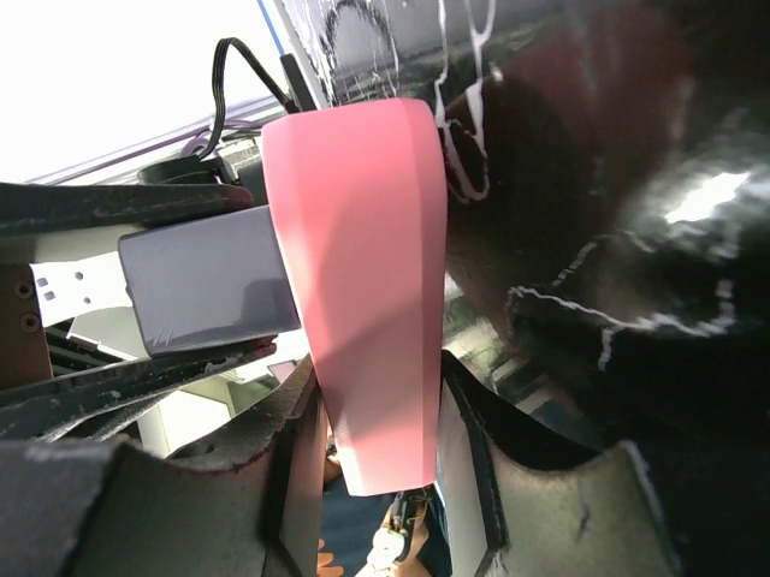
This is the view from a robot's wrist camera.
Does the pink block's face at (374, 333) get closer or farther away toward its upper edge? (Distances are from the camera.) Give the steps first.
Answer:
Normal (right, down, forward): [0.13, 0.67, -0.73]
Result: closer
